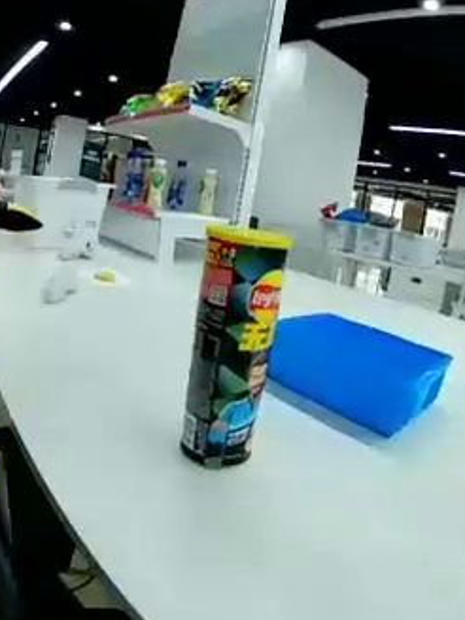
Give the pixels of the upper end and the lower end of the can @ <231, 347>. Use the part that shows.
<247, 228> and <215, 467>
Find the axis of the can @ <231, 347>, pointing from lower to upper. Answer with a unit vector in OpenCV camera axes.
[0.13, -0.95, -0.27]
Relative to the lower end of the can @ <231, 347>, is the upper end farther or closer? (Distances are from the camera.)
closer
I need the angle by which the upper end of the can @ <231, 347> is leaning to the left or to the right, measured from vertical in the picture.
8° right
